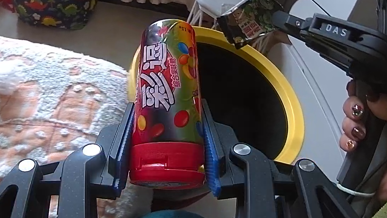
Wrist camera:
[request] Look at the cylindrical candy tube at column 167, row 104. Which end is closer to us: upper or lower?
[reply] the lower end
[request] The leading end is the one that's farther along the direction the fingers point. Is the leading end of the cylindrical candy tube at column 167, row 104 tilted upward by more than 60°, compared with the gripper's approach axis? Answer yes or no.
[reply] no
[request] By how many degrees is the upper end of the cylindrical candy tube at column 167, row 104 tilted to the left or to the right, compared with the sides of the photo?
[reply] to the right by 2°
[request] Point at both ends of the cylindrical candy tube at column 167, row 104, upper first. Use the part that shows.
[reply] column 169, row 19 and column 164, row 188
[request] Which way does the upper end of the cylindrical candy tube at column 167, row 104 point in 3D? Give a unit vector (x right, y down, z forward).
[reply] [-0.03, -0.94, 0.34]
